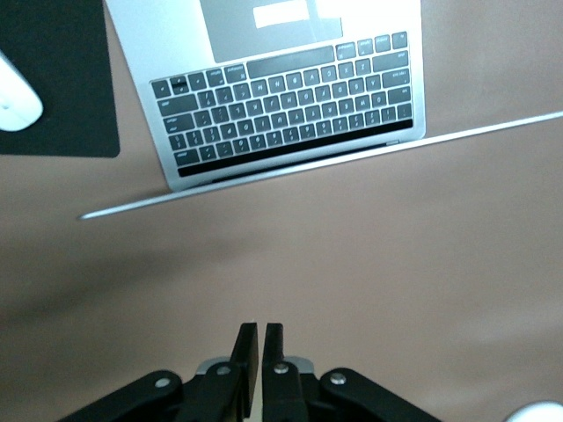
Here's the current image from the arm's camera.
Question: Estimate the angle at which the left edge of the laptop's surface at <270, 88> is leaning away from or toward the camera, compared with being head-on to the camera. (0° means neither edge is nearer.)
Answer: 5° toward

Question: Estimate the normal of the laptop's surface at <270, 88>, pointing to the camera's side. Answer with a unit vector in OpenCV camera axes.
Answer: (0.11, 0.35, -0.93)

